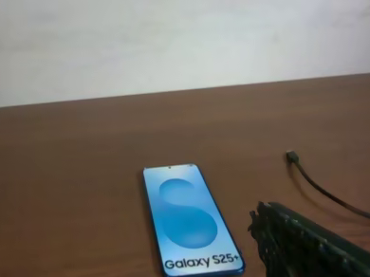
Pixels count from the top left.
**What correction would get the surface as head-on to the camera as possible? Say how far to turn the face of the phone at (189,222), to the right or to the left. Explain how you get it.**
Normal (right, down, forward): x=0.04, y=-0.84, z=-0.54
Result: Turn it 5° left

